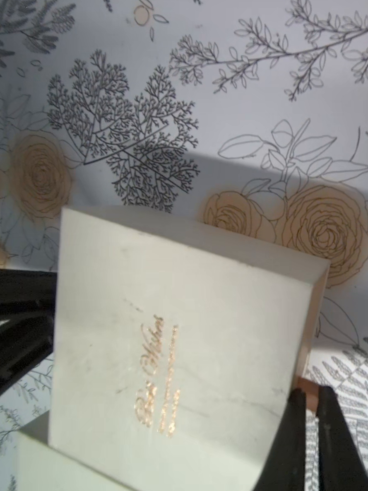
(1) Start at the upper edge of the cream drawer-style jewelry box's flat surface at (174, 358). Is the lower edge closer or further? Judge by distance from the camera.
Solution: Further.
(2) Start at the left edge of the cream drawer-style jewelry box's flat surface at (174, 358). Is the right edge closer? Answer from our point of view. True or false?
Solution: True.
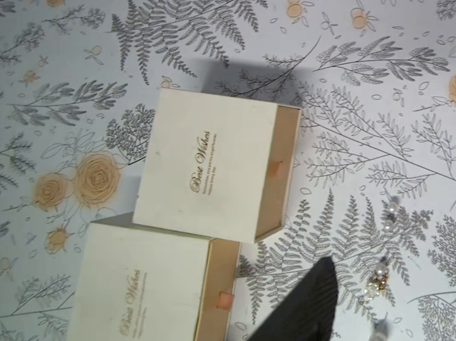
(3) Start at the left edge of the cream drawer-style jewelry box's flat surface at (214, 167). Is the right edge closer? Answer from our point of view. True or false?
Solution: True.
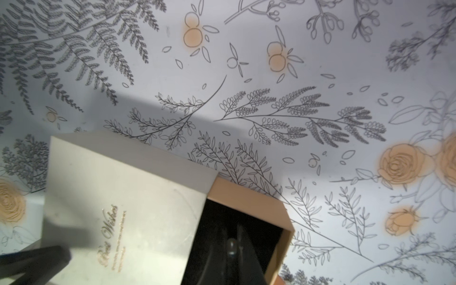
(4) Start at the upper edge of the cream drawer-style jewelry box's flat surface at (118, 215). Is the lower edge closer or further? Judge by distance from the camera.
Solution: Further.
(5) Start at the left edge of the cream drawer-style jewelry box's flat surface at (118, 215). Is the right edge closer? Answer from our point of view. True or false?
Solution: True.
